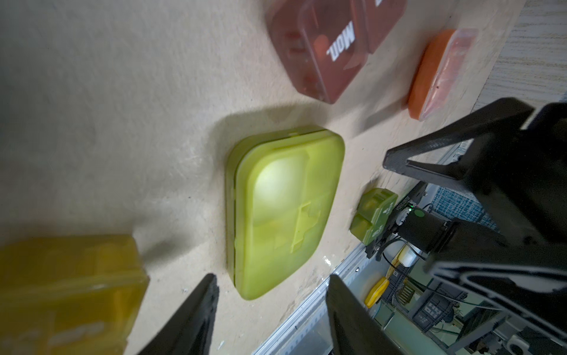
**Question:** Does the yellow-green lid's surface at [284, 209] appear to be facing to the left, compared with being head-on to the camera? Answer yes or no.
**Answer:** no

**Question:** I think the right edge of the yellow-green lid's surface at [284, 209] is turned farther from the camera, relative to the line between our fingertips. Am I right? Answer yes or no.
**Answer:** yes

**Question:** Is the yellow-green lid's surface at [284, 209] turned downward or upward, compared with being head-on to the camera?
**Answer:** down

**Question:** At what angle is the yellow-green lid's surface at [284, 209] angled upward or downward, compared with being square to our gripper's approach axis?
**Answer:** 6 deg down

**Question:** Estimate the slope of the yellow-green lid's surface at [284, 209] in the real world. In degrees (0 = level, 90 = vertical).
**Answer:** 1 deg

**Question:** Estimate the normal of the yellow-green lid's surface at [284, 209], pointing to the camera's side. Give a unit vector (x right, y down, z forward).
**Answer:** x=0.63, y=0.45, z=-0.63

